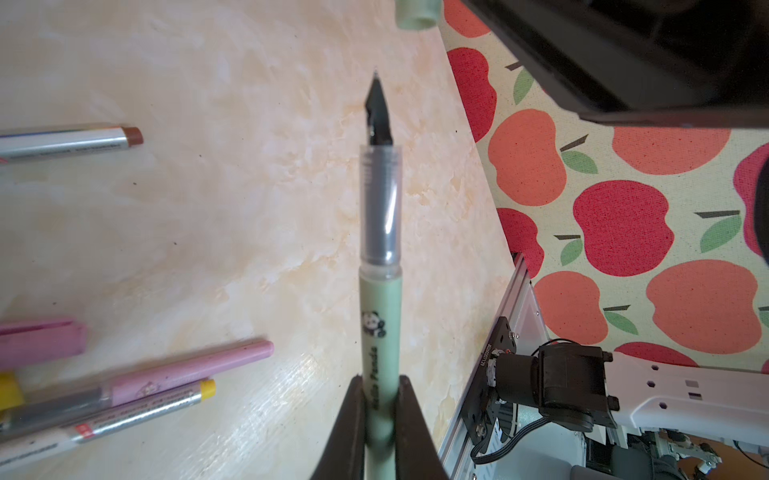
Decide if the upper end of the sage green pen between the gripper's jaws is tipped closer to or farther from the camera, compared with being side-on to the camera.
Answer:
closer to the camera
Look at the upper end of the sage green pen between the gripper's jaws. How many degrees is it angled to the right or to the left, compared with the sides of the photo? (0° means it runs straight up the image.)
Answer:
1° to the left
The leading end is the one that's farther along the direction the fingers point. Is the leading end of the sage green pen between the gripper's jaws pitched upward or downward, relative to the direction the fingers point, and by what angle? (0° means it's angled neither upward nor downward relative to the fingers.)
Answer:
75° upward
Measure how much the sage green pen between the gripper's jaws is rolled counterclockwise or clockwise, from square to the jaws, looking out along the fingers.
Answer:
1° counterclockwise
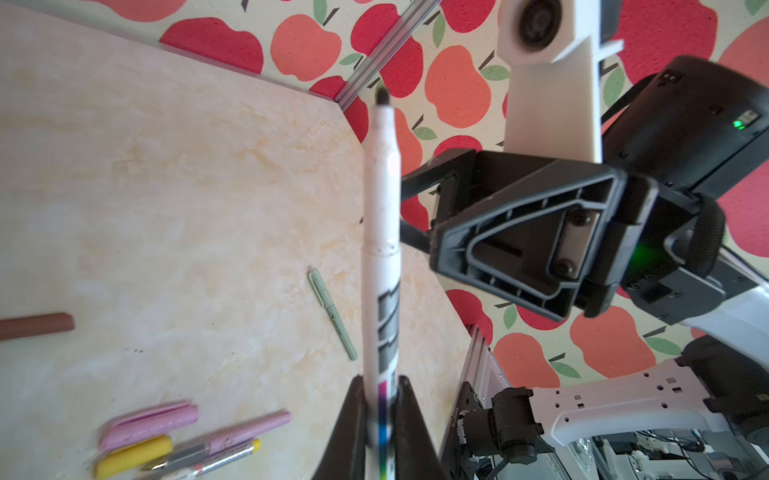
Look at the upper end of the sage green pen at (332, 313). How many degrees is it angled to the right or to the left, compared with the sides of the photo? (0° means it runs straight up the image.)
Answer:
27° to the left
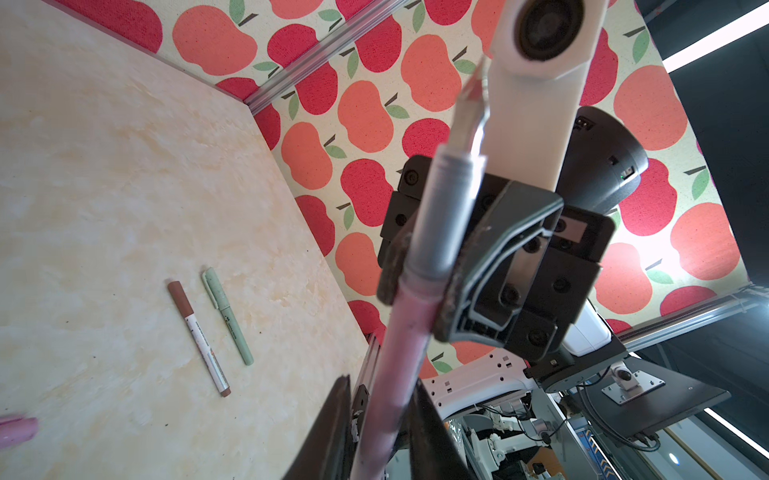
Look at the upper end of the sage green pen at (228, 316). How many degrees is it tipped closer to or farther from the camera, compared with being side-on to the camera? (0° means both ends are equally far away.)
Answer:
2° closer to the camera
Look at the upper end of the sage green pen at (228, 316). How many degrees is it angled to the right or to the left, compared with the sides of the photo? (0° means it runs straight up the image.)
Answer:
26° to the left
